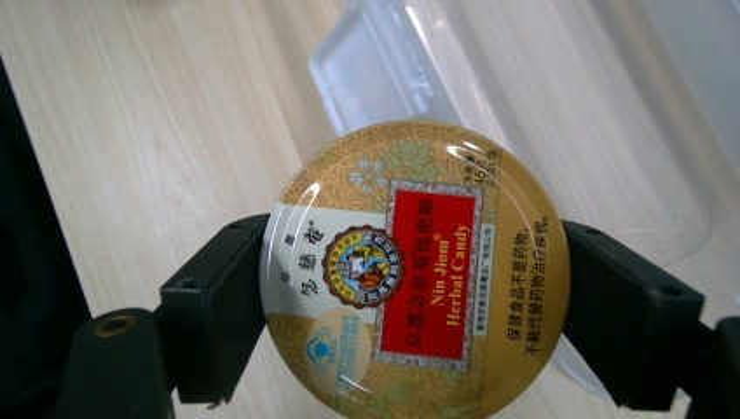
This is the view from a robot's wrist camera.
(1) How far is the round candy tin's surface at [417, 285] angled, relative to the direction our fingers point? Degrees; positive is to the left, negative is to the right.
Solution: 4
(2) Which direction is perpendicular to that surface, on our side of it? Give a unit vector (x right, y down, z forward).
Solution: x=-0.06, y=-0.03, z=-1.00
